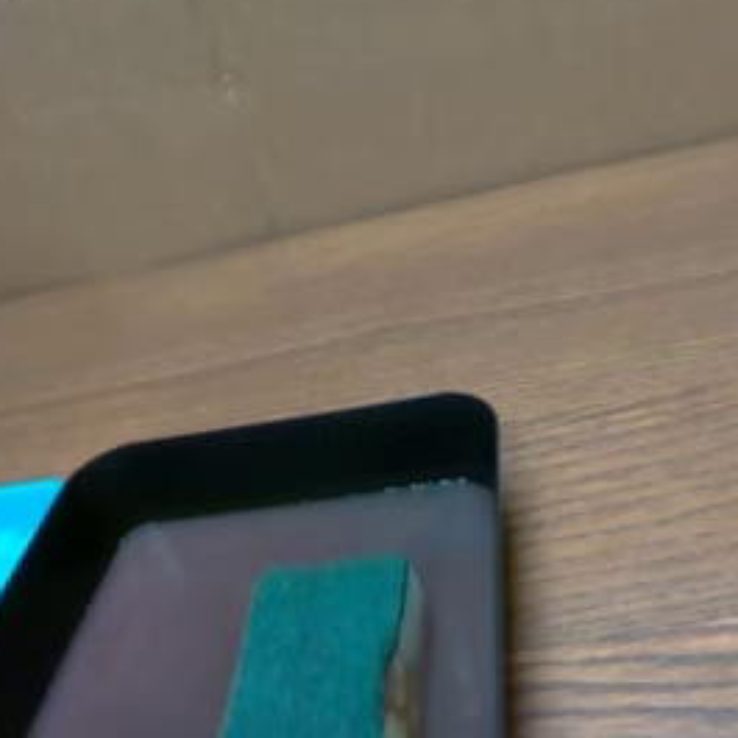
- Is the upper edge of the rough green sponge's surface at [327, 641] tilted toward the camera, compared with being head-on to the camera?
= No.
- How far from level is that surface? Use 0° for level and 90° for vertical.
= 0 degrees.
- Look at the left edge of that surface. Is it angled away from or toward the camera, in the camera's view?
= Away.
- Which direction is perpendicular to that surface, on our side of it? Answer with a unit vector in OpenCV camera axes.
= [-0.28, -0.80, -0.53]
